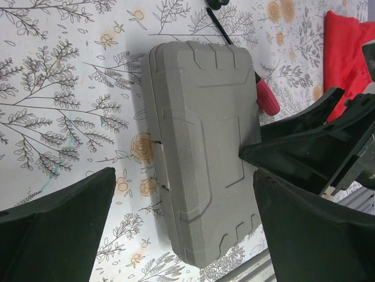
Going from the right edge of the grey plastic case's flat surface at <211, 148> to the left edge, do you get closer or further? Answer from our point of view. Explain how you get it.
Normal (right, down, forward): x=0.59, y=0.02, z=-0.80
Result: Closer.
